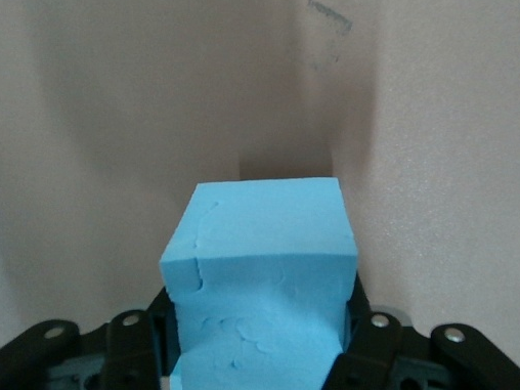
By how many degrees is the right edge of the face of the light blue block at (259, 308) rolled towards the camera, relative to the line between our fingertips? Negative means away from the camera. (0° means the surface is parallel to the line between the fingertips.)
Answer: -3
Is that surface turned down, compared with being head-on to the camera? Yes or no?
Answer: Yes
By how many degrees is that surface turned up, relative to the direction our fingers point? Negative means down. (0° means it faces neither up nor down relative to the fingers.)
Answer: -12
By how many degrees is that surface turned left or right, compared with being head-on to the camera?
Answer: 1 degree left
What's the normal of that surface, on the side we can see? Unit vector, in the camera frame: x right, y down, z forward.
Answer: x=-0.02, y=0.40, z=-0.92
